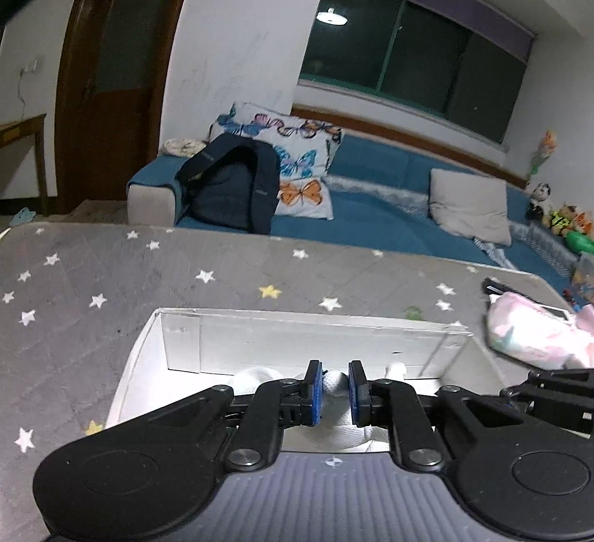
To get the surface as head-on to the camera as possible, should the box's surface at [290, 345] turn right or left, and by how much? turn it 6° left
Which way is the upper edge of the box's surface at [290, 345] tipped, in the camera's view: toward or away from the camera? toward the camera
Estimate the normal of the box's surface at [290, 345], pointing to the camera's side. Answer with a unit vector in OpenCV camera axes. (0.09, 0.47, -0.88)
